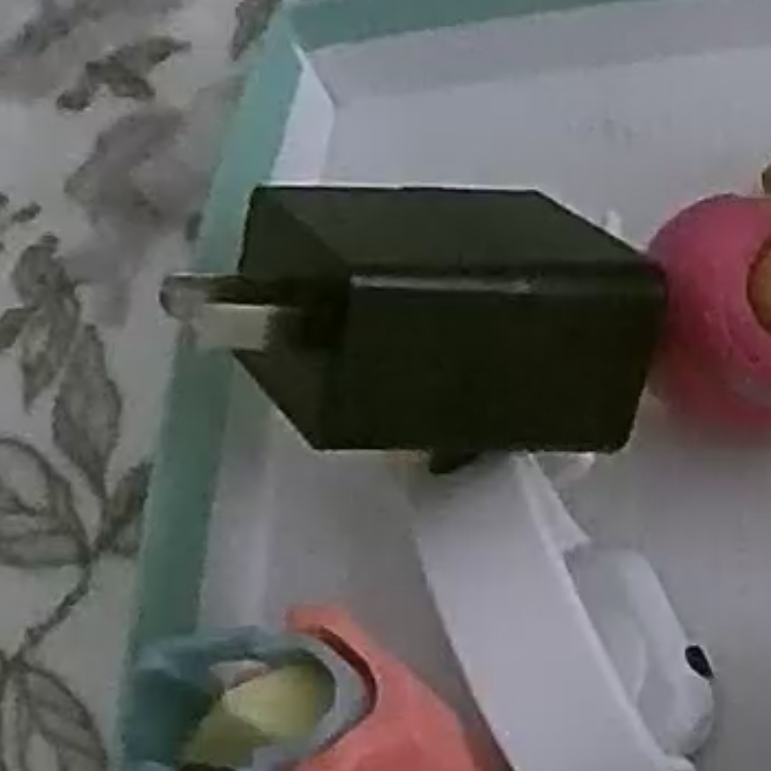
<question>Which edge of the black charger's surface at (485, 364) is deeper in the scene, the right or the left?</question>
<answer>right</answer>
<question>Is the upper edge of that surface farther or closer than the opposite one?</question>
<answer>closer</answer>
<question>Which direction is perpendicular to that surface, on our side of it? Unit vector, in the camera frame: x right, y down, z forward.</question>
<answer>[0.31, 0.46, -0.83]</answer>
